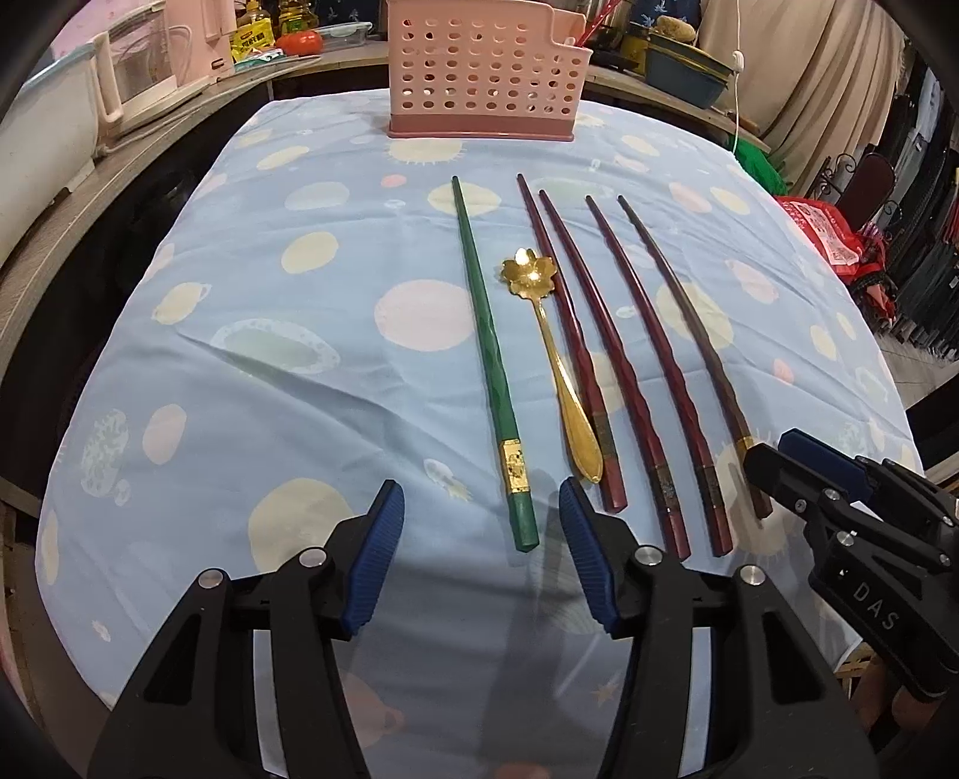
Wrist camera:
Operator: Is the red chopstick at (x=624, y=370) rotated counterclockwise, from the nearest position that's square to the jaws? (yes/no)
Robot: yes
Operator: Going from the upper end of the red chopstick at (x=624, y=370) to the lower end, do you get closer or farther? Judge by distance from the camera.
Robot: closer
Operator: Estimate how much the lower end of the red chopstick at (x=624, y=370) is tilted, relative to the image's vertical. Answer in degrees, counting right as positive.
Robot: 21
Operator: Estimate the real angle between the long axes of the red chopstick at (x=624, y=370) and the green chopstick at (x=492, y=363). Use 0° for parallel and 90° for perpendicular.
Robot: 1°
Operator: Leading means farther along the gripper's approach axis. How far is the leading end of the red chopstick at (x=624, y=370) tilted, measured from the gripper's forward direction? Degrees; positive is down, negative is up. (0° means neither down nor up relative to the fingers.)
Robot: -45
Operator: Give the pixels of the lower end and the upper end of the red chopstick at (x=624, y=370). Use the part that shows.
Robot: (x=680, y=560) and (x=540, y=190)
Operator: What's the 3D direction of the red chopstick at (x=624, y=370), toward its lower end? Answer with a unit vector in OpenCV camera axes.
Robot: x=0.14, y=0.86, z=-0.48
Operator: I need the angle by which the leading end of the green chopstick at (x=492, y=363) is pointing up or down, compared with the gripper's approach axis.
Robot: up by 44°
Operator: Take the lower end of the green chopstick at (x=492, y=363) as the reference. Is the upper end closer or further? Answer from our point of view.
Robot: further
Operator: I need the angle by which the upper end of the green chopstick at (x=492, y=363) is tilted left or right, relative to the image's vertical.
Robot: left by 11°
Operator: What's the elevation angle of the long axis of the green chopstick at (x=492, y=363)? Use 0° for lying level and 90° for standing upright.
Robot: 1°
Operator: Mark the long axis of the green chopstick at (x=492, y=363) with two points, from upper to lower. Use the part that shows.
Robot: (x=453, y=176) and (x=528, y=551)
